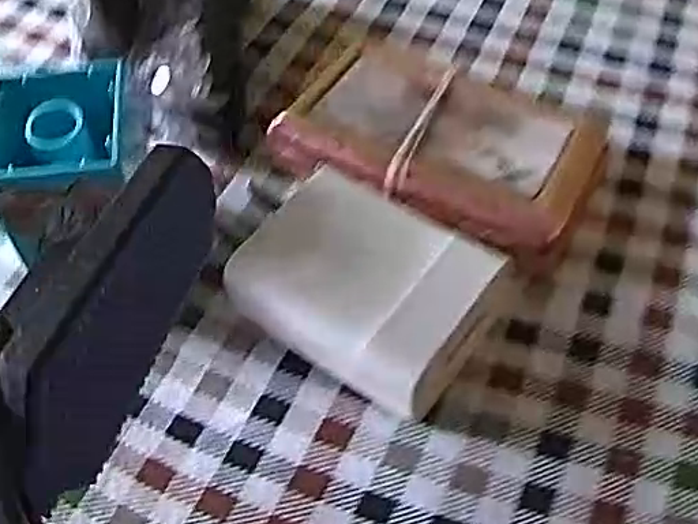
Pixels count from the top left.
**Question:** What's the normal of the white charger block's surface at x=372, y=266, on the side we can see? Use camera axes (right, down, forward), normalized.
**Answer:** x=-0.10, y=-0.56, z=-0.82

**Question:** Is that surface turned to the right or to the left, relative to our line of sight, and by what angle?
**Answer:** To the left by 5°.

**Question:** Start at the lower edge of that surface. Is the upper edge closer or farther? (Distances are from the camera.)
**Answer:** Farther.

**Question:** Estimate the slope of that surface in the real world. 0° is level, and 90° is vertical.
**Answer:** 2°.

